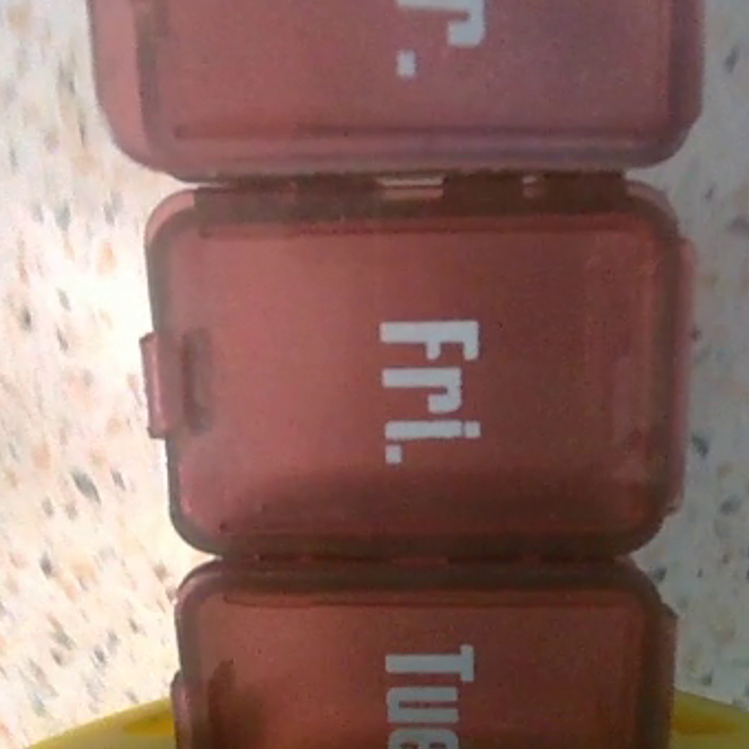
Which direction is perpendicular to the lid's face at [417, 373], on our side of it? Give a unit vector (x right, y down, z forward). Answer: x=-0.11, y=0.17, z=-0.98
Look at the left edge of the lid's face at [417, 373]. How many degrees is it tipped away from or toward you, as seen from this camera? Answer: 4° away from me
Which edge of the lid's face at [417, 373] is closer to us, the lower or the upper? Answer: the upper edge
